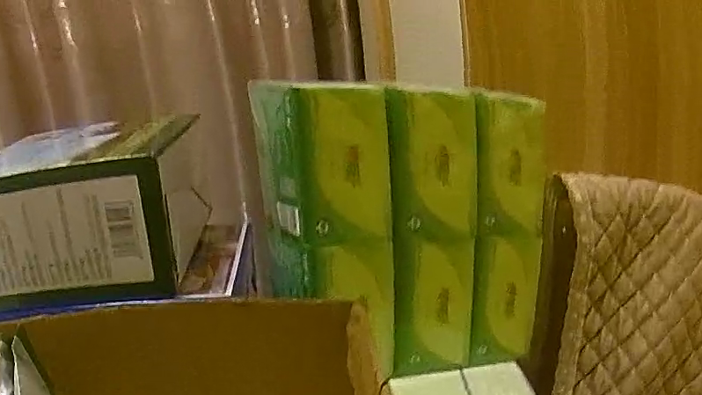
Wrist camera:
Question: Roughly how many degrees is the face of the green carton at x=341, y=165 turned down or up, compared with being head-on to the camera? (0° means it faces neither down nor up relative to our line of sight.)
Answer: down by 8°

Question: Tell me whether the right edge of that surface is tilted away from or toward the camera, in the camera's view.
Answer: away

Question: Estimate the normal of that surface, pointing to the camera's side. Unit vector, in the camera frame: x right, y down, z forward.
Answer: (0.39, 0.17, -0.90)

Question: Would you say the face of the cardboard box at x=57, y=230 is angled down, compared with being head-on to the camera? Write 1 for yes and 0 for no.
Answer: 1

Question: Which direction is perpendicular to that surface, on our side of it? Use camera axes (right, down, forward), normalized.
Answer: (0.07, 0.24, -0.97)

